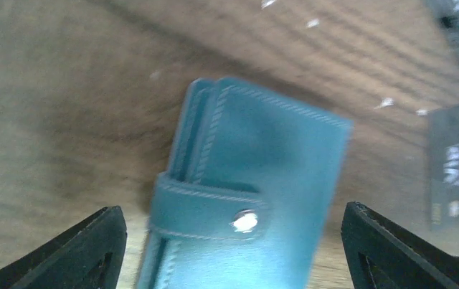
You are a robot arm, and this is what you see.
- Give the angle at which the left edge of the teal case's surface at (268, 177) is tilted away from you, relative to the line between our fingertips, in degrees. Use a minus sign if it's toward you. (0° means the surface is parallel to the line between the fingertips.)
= -22
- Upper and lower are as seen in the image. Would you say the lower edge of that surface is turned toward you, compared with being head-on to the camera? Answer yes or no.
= No
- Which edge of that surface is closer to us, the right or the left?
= The left edge
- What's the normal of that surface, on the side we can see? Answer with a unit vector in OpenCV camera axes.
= x=0.36, y=0.16, z=-0.92
